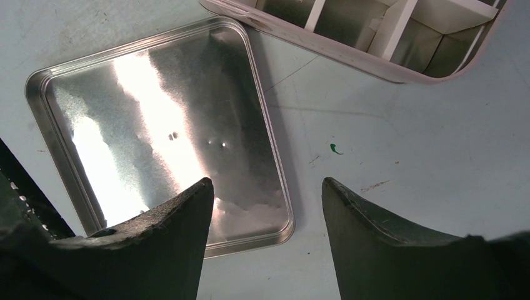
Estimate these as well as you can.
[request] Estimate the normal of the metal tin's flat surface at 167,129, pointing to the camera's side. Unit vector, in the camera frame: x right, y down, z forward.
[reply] x=-0.08, y=0.24, z=-0.97
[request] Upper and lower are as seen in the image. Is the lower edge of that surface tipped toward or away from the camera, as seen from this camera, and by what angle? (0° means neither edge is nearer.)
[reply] 11° away
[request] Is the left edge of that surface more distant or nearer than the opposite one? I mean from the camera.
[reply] More distant
